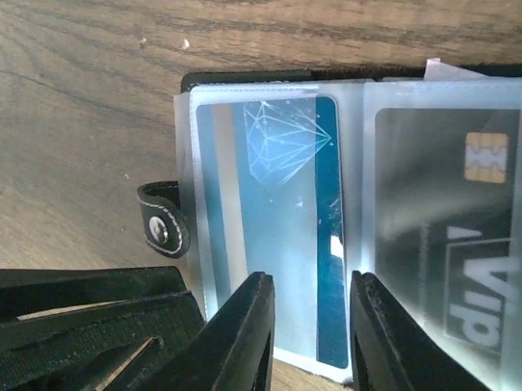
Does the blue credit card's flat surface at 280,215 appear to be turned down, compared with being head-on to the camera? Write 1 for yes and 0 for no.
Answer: 1
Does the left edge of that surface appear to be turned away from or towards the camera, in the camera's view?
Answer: away from the camera
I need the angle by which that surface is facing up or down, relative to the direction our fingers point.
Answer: 13 degrees up
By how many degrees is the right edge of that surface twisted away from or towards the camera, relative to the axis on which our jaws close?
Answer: 30 degrees towards the camera
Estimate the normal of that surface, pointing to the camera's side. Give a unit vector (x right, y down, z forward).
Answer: (-0.61, 0.25, -0.75)
